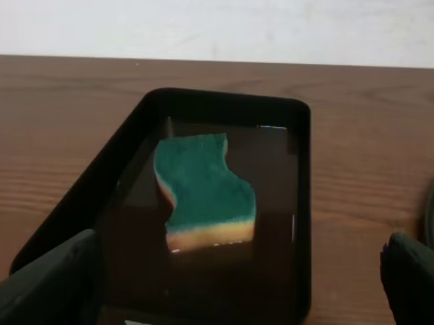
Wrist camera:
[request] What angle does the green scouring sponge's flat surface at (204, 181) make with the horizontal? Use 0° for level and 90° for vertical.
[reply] 3 deg
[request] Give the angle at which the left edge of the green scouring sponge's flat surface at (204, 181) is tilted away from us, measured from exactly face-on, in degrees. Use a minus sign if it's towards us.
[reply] 5
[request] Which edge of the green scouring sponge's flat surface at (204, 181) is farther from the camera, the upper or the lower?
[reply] Upper
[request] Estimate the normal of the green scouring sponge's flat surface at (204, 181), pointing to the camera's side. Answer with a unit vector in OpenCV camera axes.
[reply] (-0.03, -0.75, -0.66)
